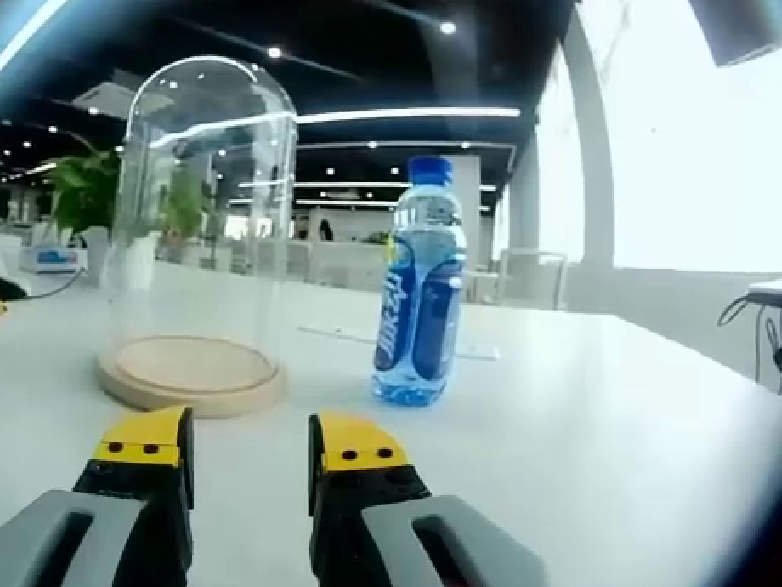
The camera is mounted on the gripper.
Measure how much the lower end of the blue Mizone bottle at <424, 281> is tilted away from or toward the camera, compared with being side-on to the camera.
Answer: 2° away
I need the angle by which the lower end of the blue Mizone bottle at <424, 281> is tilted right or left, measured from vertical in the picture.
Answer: 6° left
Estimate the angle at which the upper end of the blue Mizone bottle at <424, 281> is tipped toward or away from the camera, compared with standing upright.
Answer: 2° away
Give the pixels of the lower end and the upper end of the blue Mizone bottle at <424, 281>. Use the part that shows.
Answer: <405, 405> and <429, 156>
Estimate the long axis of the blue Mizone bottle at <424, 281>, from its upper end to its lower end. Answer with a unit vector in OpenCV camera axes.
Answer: [-0.10, 0.99, 0.06]
